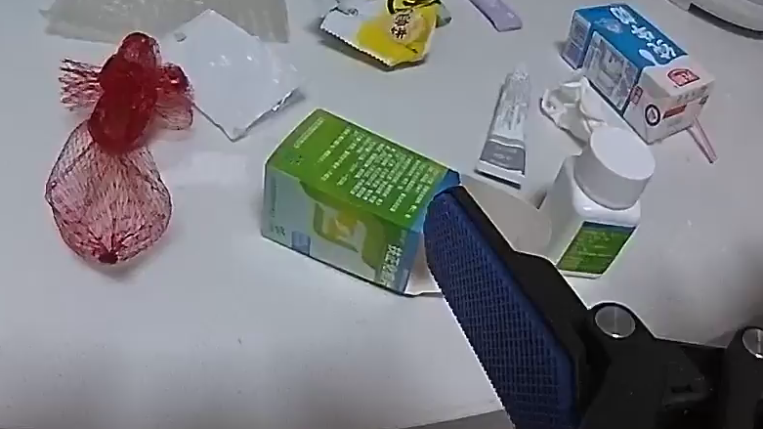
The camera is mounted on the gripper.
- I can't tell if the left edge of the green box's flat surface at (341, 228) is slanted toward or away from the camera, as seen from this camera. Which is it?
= away
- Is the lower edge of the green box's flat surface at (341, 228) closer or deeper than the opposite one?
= deeper
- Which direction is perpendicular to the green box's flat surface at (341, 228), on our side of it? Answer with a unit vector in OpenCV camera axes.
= x=-0.35, y=0.66, z=-0.66
